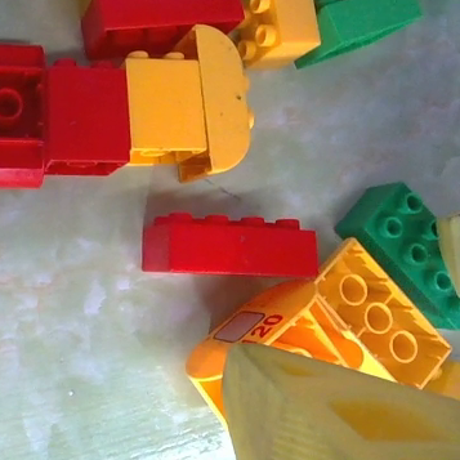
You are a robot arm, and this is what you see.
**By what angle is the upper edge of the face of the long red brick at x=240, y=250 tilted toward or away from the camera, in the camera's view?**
away from the camera by 3°

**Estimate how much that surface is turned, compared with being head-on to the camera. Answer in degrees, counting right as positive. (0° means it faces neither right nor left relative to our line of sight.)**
29

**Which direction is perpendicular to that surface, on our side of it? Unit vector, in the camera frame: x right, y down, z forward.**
x=0.47, y=-0.08, z=-0.88

